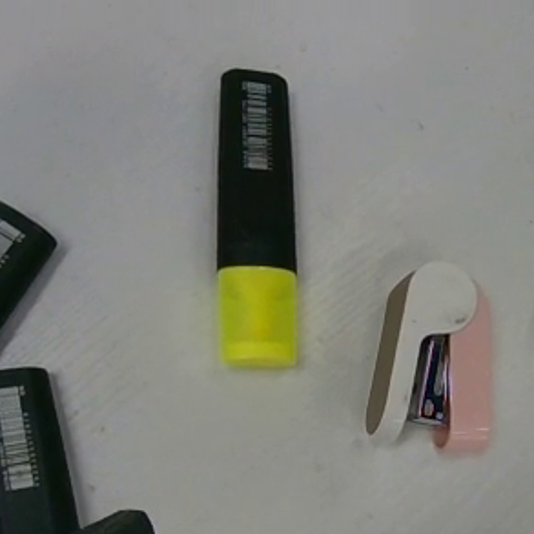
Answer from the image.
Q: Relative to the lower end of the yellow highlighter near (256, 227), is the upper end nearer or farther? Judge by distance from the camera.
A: Farther.
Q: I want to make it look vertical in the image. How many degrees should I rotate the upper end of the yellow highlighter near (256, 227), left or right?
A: Turn it left by 1 degree.
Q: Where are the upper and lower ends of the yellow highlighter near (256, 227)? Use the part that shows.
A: (257, 72) and (255, 367)
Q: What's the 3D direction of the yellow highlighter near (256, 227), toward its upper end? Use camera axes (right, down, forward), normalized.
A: x=0.02, y=-0.94, z=0.33
